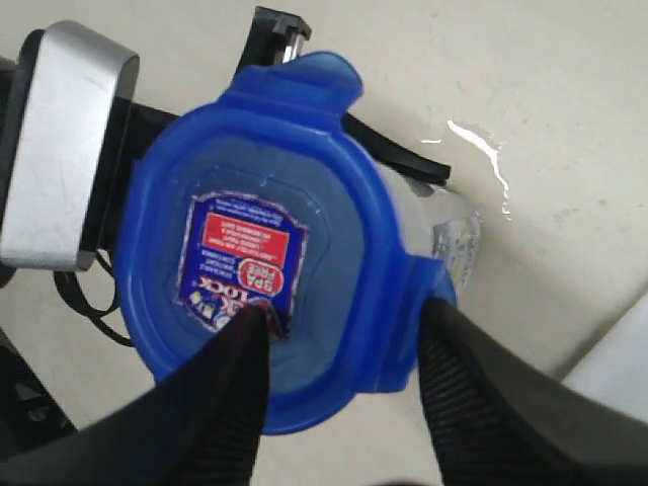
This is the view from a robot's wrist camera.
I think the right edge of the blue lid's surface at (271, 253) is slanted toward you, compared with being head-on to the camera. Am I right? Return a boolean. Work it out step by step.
Normal (right, down, forward): [-0.41, 0.09, -0.91]
Result: true

